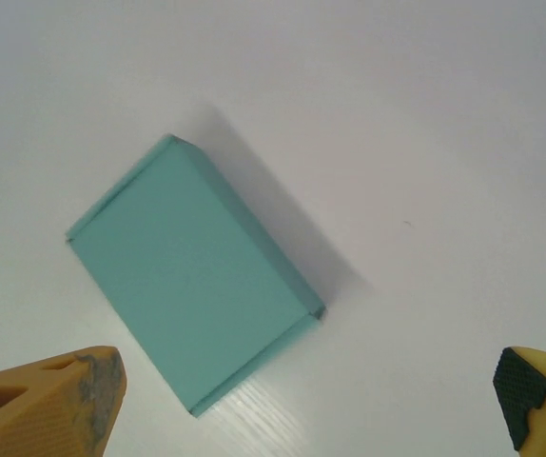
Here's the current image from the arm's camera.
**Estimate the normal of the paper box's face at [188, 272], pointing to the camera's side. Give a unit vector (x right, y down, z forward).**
(-0.29, -0.04, -0.96)

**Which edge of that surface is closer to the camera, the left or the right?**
Right

